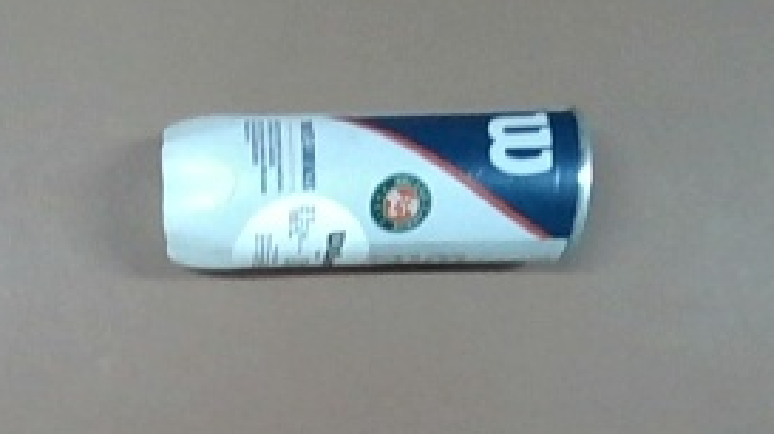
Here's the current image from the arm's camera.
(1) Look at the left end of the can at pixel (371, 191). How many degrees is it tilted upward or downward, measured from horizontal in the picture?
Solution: 1 degree downward
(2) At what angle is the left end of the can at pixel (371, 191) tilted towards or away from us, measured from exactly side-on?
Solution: 7 degrees towards us
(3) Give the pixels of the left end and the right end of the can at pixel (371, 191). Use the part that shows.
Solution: (162, 196) and (591, 187)
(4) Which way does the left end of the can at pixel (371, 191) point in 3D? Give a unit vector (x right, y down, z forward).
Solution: x=-0.99, y=0.00, z=-0.14
